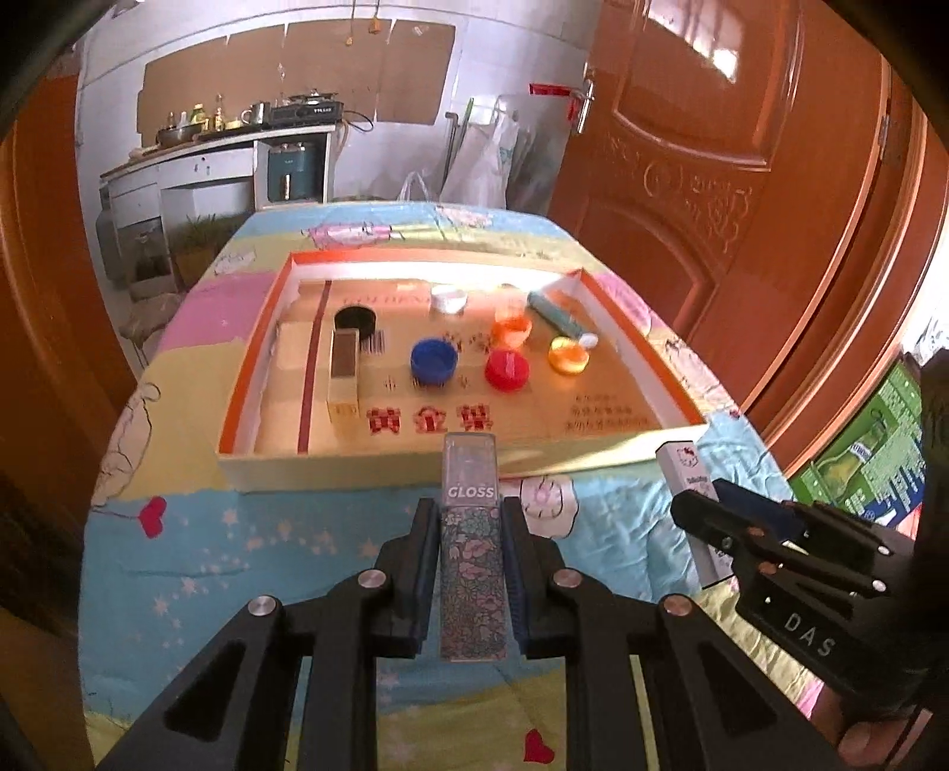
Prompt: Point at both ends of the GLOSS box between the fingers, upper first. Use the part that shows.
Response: x=470, y=432 and x=474, y=662

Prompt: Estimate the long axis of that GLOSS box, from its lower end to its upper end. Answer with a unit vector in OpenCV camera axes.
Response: (-0.02, -0.75, 0.66)

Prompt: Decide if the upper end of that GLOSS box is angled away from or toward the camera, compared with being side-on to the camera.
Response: Away

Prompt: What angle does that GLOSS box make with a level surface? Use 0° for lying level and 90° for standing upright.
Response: 6 degrees

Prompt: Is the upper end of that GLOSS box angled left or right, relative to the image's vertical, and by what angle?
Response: Left by 1 degree

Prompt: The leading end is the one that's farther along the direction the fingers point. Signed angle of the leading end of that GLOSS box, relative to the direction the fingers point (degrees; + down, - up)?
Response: -38

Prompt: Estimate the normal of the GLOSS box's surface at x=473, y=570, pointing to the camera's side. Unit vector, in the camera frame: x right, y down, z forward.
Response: (0.07, -0.64, -0.76)

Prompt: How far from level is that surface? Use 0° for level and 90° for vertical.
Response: 10 degrees

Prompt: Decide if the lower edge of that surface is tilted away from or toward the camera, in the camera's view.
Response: Toward

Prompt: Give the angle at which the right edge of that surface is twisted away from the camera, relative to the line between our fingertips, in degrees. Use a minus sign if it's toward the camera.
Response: 3

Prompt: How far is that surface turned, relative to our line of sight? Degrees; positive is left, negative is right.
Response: -4

